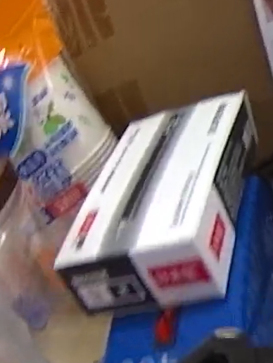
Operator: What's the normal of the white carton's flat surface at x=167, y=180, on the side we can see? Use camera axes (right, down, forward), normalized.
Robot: (-0.44, -0.79, -0.43)
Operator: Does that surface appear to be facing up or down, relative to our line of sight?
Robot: Up
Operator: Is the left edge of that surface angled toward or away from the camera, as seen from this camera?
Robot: Away from the camera
